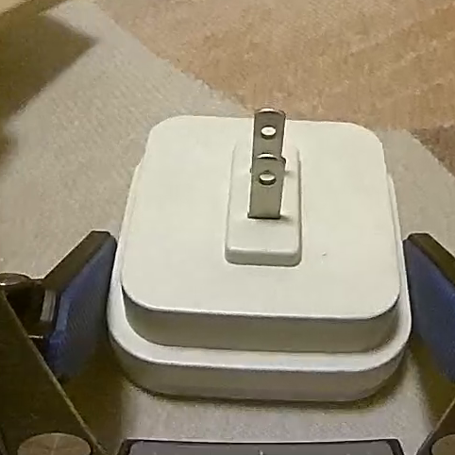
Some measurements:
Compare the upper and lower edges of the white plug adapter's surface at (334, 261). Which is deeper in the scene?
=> the upper edge
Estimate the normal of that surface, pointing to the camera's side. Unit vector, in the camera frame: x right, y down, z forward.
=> (0.02, -0.63, -0.78)
